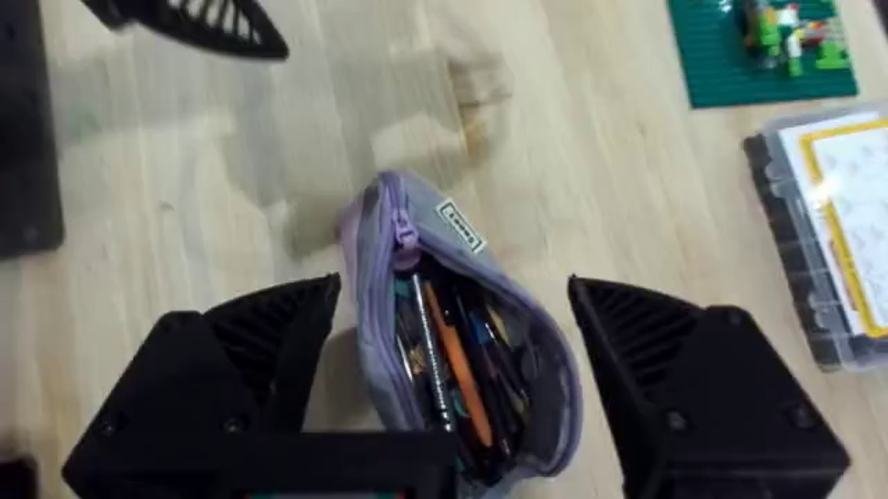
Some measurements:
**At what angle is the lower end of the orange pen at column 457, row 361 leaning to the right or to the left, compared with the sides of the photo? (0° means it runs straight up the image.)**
right by 22°

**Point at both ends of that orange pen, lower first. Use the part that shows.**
column 491, row 445 and column 425, row 282

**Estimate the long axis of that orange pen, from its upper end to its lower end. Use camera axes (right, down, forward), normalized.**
x=0.37, y=0.93, z=0.06

